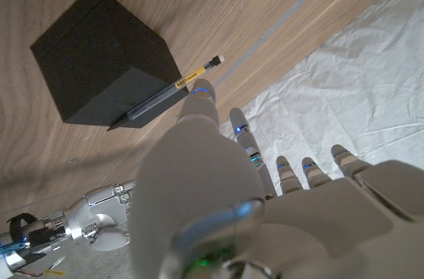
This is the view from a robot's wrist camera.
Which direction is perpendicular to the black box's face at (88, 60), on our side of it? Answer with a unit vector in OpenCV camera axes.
(-0.39, -0.01, -0.92)
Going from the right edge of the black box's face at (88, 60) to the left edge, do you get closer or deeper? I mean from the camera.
deeper
